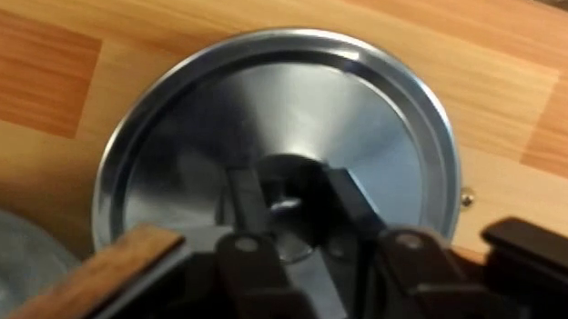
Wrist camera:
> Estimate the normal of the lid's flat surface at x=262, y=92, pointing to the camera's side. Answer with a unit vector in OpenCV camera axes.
(0.20, 0.29, -0.94)
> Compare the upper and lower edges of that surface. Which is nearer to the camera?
upper
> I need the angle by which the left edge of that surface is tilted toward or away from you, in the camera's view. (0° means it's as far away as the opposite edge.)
toward by 10°
